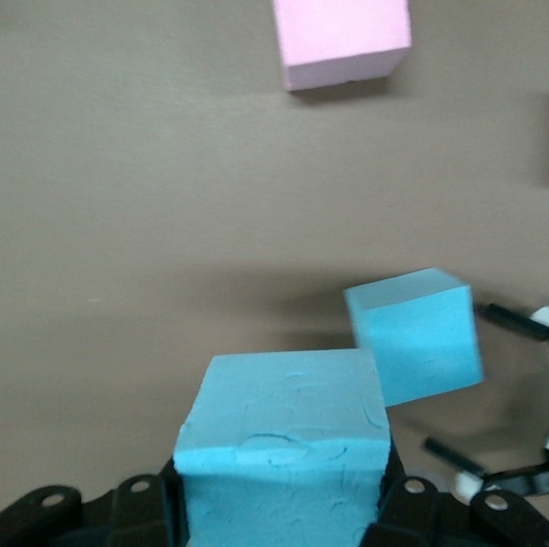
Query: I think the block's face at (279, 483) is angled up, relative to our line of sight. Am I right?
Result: no
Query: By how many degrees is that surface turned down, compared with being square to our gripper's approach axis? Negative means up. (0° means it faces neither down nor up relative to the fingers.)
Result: 7
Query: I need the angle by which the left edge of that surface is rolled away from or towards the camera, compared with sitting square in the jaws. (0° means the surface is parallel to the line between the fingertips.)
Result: towards by 2 degrees
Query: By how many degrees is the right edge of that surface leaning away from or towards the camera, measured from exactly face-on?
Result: towards by 3 degrees
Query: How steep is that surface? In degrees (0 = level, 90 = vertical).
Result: 3 degrees
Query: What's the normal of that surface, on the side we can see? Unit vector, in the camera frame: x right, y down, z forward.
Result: (-0.06, 0.19, -0.98)
